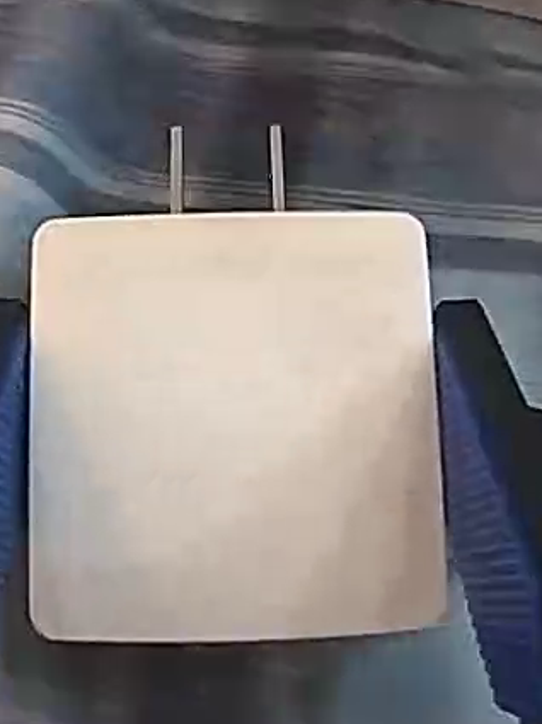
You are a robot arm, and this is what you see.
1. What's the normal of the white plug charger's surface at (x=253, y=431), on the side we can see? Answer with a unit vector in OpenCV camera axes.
[0.03, -0.13, -0.99]
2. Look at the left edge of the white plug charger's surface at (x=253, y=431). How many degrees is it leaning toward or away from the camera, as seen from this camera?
toward by 1 degree
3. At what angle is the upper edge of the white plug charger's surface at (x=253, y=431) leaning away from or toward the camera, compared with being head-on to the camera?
away by 4 degrees
